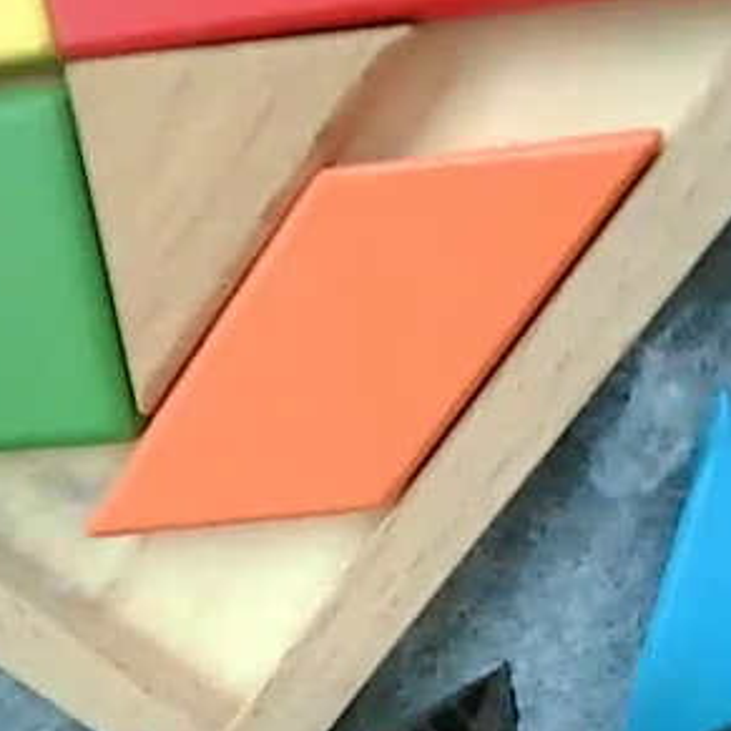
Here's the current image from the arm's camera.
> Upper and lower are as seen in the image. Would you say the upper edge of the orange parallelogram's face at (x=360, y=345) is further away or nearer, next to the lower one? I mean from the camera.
nearer
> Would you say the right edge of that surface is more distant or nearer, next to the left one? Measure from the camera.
nearer
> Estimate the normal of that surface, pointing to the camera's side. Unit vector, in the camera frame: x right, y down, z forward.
[-0.22, 0.16, -0.96]
